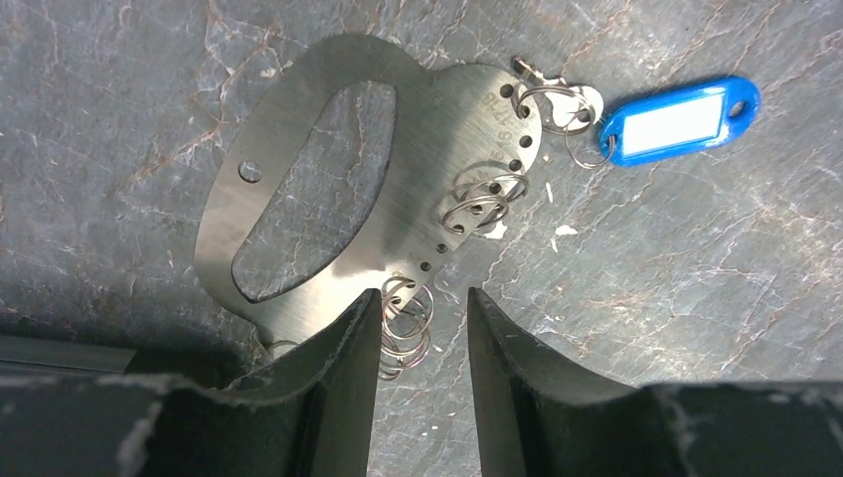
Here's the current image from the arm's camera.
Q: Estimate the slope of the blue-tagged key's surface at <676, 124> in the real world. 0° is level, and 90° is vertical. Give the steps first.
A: Normal (right, down, forward): [-0.01, 0.52, -0.86]
Up: [-0.01, 0.52, -0.85]
Result: 0 deg.
